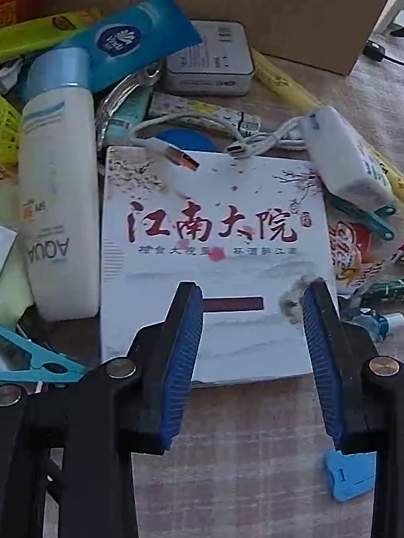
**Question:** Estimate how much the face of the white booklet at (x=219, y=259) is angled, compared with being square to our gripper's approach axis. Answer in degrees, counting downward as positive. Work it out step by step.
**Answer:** Normal (right, down, forward): (0.21, -0.20, -0.96)
Fingers: (0.12, -0.45, 0.89)
Result: -39

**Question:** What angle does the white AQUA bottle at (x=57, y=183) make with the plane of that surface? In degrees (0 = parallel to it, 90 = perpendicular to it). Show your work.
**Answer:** Ends: upper (x=58, y=46); lower (x=72, y=319)
Axis, lower to upper (right, down, forward): (-0.18, -0.98, 0.06)
Other normal: (0.21, -0.20, -0.96)
Result: 6 degrees

